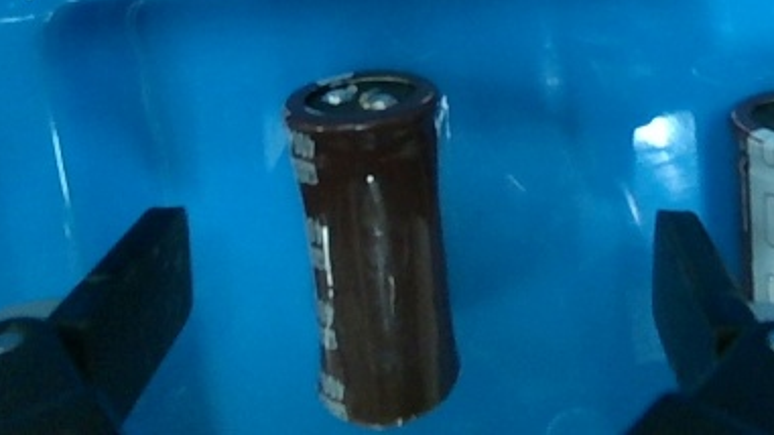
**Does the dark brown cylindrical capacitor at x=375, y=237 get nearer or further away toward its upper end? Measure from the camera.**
Nearer.

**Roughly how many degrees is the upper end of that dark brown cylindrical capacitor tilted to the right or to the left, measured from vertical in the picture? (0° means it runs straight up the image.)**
To the left by 4 deg.

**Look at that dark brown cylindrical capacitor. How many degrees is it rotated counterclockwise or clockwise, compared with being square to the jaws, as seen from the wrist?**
Counterclockwise by 1 deg.

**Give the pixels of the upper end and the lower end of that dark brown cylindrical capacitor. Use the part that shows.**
x=364, y=72 and x=387, y=426

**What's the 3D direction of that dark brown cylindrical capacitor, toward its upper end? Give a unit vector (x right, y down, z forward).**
x=-0.07, y=-0.88, z=-0.47

